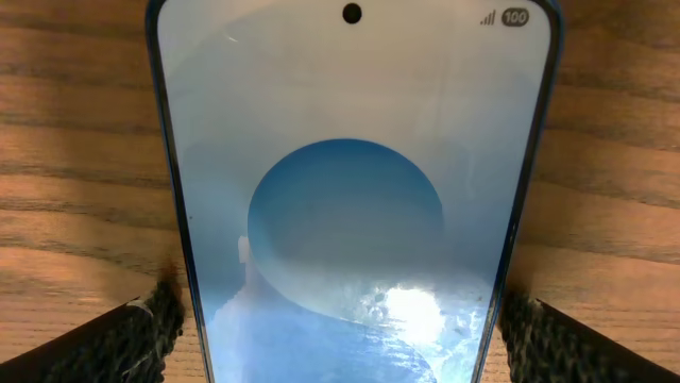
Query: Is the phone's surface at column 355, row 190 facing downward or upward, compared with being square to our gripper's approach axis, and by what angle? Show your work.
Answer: Normal (right, down, forward): (-0.01, 0.38, -0.93)
Fingers: (0.01, -0.44, 0.90)
Result: 4° upward
